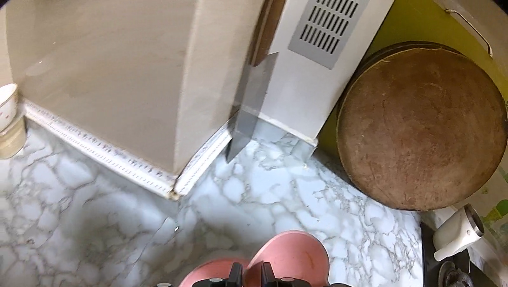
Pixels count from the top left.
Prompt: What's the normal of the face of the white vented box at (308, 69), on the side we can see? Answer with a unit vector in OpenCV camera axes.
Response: [-0.33, 0.51, -0.79]

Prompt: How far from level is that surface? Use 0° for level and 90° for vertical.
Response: 90°

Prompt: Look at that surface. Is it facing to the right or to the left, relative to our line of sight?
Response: to the left

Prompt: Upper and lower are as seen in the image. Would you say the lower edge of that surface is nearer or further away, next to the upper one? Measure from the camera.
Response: further away

